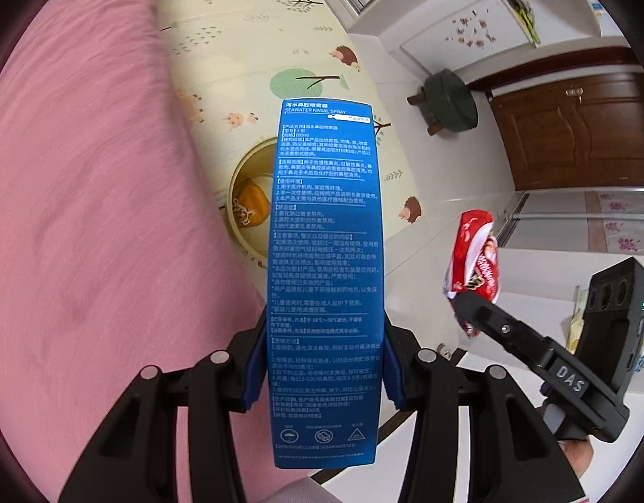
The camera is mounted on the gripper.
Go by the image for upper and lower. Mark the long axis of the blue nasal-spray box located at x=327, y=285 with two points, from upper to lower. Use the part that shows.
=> x=327, y=98 and x=325, y=470
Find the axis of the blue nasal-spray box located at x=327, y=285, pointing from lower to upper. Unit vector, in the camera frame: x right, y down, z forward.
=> (0.01, -0.99, 0.17)
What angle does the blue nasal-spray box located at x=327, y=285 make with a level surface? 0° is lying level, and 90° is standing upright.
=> 8 deg
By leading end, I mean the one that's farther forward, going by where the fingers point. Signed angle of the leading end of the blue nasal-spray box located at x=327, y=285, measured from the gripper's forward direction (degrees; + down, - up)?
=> -65
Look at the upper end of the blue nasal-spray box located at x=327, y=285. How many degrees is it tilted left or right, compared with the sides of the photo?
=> 0 deg
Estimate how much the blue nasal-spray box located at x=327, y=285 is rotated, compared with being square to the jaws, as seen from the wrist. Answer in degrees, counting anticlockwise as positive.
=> 0
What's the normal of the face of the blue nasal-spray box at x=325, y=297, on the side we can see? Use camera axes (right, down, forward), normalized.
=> (0.12, -0.16, -0.98)
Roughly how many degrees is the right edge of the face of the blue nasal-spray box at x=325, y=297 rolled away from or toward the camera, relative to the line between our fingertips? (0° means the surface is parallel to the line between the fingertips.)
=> 6 deg away
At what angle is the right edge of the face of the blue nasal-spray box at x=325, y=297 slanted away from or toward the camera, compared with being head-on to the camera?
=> 7 deg away
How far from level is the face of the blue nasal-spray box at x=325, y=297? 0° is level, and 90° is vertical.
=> 25 deg
